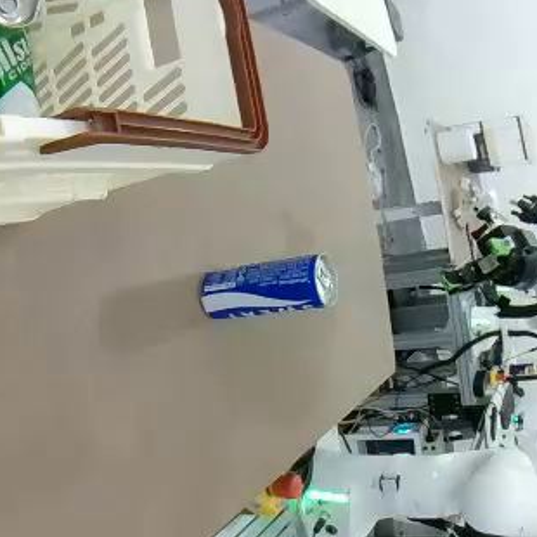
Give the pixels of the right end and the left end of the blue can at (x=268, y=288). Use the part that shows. (x=335, y=278) and (x=201, y=299)
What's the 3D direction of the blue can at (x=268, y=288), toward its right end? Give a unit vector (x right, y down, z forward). x=0.90, y=-0.16, z=-0.41
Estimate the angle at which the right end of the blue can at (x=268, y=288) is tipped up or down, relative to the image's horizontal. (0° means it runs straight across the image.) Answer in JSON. {"direction": "up", "degrees": 9}
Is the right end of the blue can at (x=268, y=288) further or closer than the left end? closer
